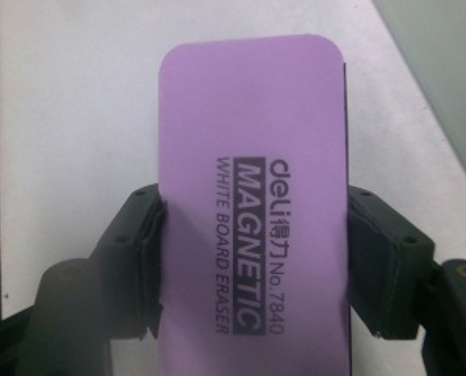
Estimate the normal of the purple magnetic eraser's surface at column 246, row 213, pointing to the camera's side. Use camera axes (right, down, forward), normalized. [-0.10, -0.05, -0.99]
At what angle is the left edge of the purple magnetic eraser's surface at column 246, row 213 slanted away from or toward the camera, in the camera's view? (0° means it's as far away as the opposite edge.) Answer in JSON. {"direction": "away", "degrees": 3}
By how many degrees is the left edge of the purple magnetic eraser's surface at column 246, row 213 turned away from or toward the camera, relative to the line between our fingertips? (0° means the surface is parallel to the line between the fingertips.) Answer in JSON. {"direction": "away", "degrees": 9}
